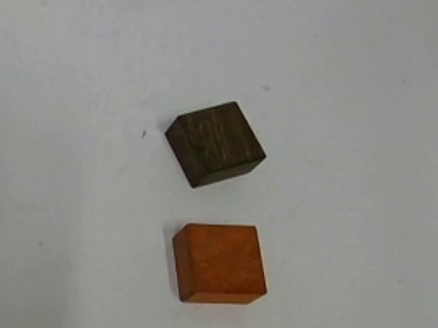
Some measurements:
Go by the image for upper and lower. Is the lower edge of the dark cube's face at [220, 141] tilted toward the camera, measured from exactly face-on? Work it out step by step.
Normal (right, down, forward): [0.42, -0.45, -0.79]
Result: yes
